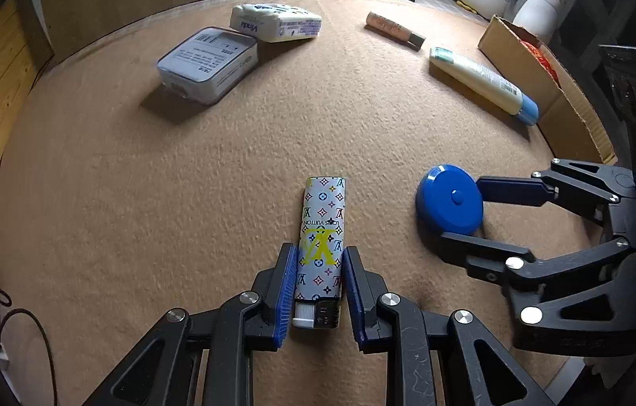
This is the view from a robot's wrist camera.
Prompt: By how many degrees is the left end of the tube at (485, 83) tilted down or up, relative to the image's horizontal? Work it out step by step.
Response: Ends: left (430, 50); right (536, 122)
Result: Up by 34 degrees

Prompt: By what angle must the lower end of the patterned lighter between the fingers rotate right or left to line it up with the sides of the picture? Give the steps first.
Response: Ends: lower (317, 328); upper (323, 176)
Result: Turn it right by 2 degrees

